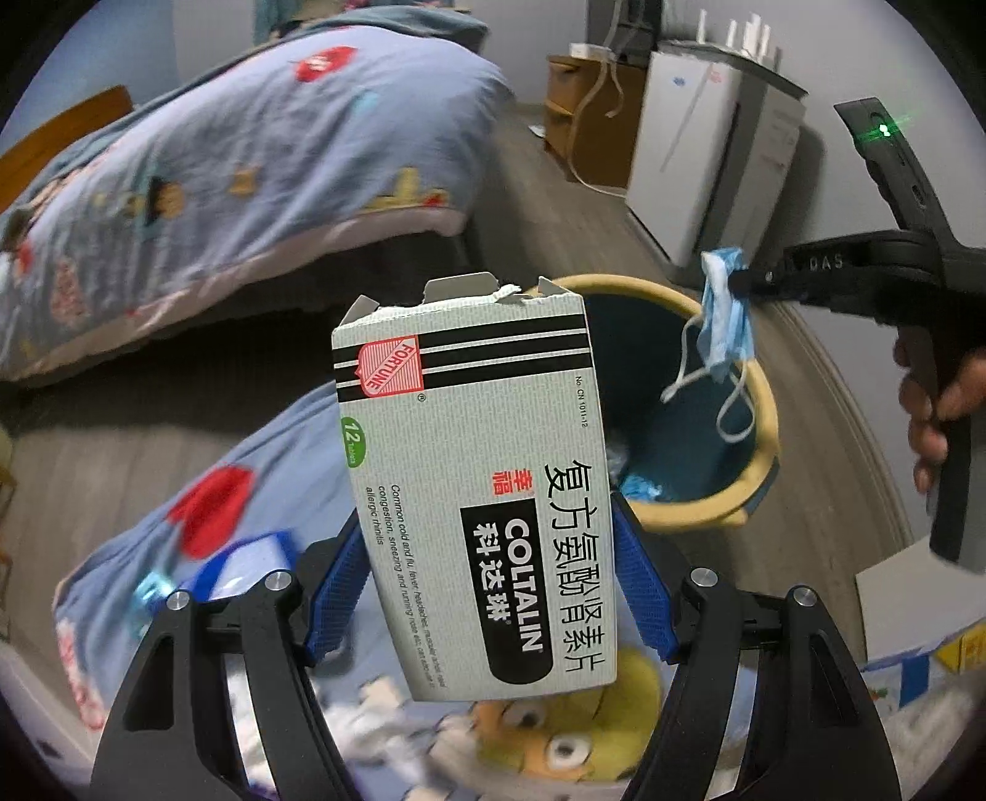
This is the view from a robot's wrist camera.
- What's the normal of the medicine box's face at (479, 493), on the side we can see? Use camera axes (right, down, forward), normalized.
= (0.00, -0.03, -1.00)
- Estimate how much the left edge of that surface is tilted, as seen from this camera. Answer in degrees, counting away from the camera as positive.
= 2
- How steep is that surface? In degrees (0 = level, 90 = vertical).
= 35 degrees
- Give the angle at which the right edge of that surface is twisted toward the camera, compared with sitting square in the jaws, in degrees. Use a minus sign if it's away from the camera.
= 1
